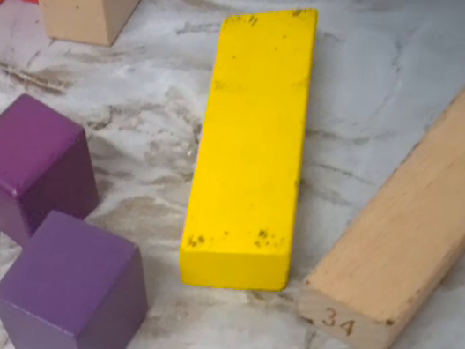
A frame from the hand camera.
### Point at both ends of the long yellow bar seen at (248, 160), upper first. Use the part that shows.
(263, 11) and (236, 288)

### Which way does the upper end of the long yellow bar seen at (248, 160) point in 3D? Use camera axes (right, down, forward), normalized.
x=0.04, y=-0.71, z=0.70

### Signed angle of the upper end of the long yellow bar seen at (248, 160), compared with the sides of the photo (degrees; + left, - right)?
-6

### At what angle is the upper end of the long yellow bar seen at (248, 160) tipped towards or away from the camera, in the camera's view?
Away by 47 degrees.

